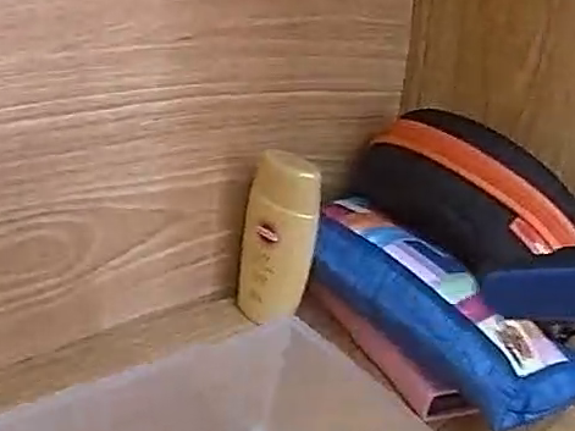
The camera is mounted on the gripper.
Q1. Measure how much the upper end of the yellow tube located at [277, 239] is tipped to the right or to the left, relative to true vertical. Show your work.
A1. Ends: upper [290, 153]; lower [261, 326]
Axis, lower to upper (right, down, forward): [0.18, -0.91, -0.37]
Up: [0.18, -0.90, -0.39]
Result: 0 degrees

